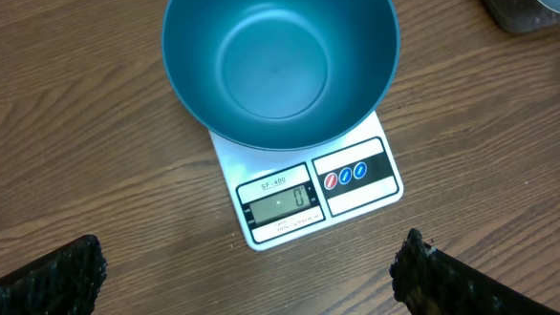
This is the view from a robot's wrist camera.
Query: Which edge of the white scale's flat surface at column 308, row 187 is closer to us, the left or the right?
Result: Left
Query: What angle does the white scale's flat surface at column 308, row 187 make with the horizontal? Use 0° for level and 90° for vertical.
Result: 6°
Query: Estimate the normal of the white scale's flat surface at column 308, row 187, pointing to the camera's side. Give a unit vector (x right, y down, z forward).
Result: (0.10, -0.03, -0.99)
